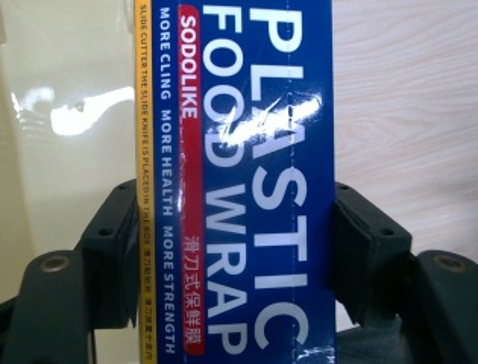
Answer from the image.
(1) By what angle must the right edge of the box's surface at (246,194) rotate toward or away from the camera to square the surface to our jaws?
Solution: turn it toward the camera by 5 degrees
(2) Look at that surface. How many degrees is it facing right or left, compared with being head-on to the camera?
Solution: right by 13 degrees
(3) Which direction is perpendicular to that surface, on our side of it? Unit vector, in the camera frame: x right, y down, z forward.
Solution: x=0.21, y=-0.01, z=-0.98
